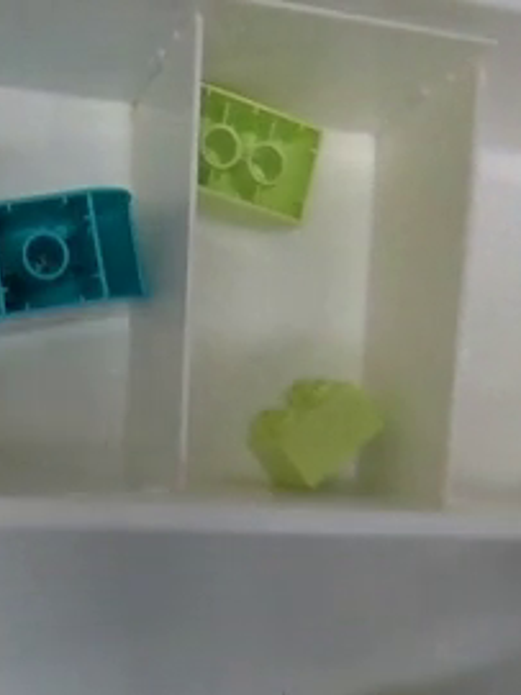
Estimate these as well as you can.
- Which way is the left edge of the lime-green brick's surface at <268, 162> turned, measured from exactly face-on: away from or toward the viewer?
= Toward the viewer.
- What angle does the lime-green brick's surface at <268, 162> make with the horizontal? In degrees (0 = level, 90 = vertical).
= 4 degrees.
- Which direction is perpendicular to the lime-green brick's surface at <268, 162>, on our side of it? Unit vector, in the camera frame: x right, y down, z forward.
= (0.42, -0.04, -0.91)
